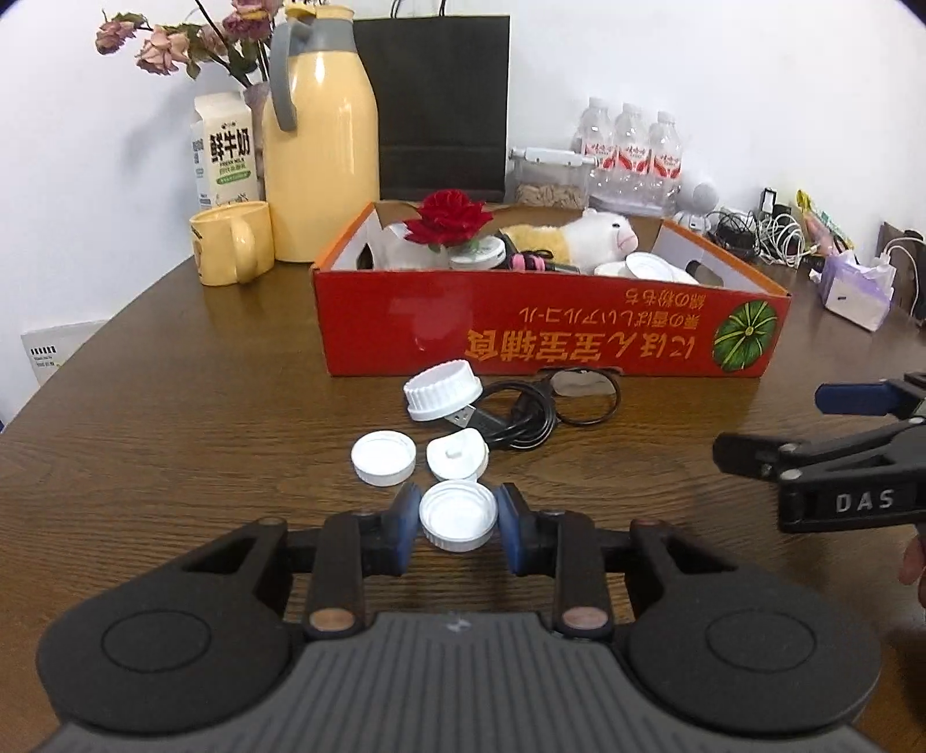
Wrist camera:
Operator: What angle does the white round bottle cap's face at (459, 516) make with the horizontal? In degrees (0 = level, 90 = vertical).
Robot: 12°
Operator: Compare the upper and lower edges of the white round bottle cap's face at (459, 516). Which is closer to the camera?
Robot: lower
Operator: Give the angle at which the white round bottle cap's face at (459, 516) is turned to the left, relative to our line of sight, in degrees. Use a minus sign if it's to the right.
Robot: 4
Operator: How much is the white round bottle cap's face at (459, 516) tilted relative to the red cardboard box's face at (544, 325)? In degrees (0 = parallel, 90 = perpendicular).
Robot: 82°
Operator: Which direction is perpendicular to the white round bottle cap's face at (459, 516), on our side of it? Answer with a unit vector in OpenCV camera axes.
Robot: (-0.05, -0.72, -0.69)
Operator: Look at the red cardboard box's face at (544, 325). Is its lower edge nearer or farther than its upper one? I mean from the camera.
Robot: farther
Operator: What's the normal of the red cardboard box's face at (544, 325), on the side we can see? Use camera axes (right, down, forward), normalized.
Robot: (0.05, 0.59, -0.81)
